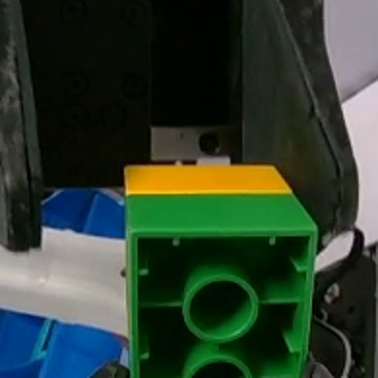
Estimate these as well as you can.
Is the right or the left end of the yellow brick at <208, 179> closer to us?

The left end.

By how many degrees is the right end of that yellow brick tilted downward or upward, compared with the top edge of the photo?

0°.

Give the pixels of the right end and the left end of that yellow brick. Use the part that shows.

<291, 179> and <125, 180>

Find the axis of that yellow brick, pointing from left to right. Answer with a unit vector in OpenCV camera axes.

x=0.99, y=-0.01, z=0.13

